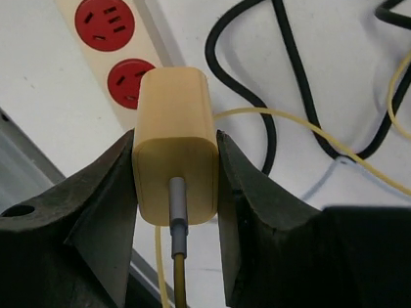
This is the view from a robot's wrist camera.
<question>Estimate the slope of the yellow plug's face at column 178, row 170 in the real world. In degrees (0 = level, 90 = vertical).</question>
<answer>3°</answer>
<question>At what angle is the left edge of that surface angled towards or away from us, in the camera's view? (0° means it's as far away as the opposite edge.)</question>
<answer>Towards us by 1°</answer>
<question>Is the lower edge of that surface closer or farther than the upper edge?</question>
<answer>Farther</answer>
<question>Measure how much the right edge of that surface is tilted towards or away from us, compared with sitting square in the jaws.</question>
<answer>Away from us by 3°</answer>
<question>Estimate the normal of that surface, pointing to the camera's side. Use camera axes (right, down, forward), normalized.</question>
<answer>x=0.08, y=0.60, z=-0.80</answer>
